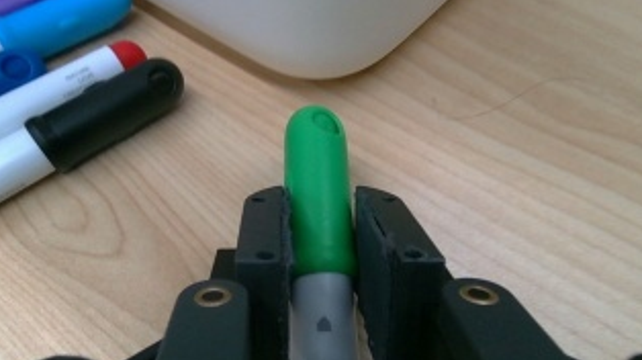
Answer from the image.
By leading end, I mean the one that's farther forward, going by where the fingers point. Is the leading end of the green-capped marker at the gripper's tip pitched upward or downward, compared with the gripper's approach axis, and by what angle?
Up by 43 degrees
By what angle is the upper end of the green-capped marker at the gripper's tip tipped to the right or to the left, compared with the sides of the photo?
Left by 4 degrees
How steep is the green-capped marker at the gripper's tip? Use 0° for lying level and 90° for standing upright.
1 degree
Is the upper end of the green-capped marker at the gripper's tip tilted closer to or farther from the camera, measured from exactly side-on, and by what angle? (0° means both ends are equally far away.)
Farther by 31 degrees
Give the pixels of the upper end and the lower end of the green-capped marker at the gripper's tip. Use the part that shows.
313,106 and 325,276
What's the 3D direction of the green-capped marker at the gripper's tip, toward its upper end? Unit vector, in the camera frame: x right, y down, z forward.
(-0.06, -0.85, 0.52)
